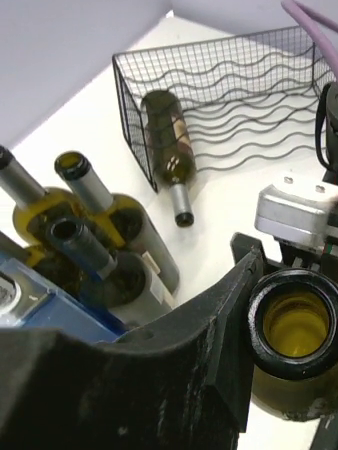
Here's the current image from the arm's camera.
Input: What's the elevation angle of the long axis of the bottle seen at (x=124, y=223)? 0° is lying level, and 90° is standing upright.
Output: 81°.
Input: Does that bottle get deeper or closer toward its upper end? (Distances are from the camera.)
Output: Closer.
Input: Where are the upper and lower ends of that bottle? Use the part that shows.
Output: (x=58, y=156) and (x=183, y=284)
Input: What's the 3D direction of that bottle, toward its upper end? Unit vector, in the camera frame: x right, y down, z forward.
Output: [-0.40, -0.53, -0.75]
